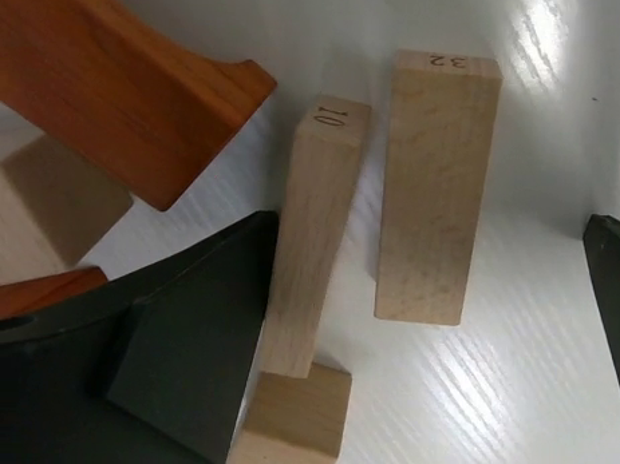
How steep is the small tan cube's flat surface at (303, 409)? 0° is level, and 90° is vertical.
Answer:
87 degrees
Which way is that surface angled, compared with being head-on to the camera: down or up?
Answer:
up
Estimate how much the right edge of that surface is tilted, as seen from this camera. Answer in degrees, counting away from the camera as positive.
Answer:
17
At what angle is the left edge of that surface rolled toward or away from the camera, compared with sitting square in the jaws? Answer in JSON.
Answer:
{"direction": "toward", "degrees": 24}
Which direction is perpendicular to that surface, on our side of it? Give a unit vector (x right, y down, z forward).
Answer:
[0.28, -0.70, -0.65]
